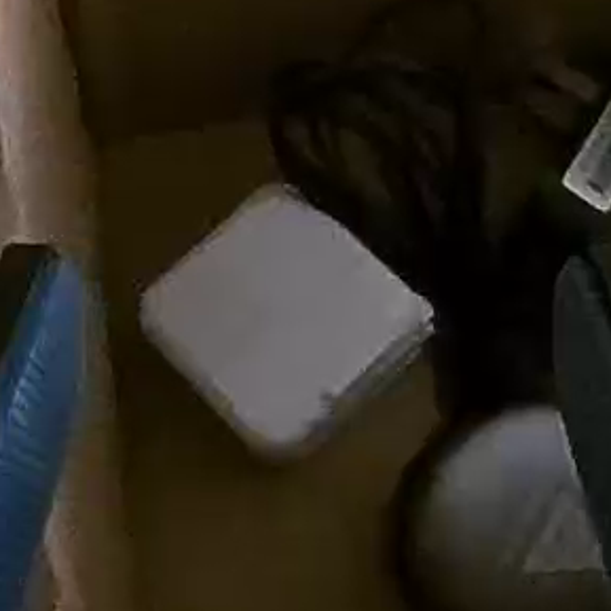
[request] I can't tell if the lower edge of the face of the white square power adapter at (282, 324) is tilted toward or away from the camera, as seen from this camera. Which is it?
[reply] toward
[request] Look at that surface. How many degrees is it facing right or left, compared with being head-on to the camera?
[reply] 5 degrees left
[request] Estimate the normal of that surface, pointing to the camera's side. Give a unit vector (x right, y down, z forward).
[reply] [-0.07, -0.24, -0.97]
